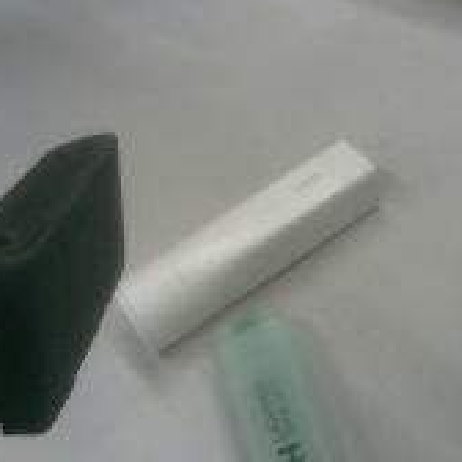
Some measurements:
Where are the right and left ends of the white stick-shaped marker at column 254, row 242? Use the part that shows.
column 374, row 164 and column 129, row 323
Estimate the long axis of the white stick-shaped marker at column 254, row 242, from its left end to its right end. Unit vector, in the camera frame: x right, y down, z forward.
(0.84, -0.52, 0.16)
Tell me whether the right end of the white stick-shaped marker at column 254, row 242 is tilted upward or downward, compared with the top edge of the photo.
Up
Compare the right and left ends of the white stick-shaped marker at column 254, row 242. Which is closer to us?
Left
